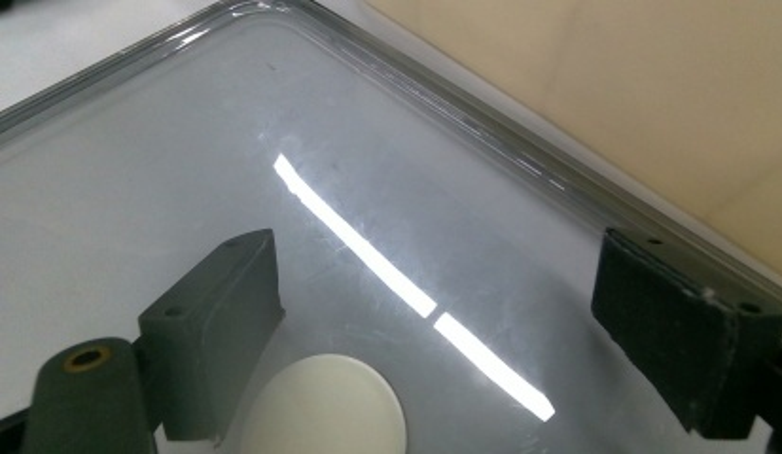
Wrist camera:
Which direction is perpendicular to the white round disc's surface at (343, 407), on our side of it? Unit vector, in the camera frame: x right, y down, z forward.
x=-0.04, y=-0.48, z=-0.88
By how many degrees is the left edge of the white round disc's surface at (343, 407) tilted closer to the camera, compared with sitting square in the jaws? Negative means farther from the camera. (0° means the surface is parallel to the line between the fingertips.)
-2
